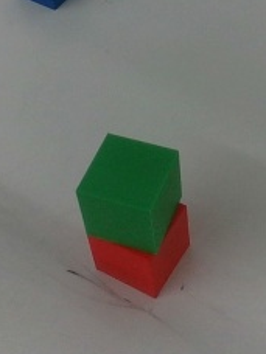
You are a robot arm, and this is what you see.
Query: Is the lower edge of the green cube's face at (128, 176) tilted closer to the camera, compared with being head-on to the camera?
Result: Yes
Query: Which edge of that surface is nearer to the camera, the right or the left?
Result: The right edge
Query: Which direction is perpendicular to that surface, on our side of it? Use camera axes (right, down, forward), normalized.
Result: (-0.11, -0.58, -0.80)
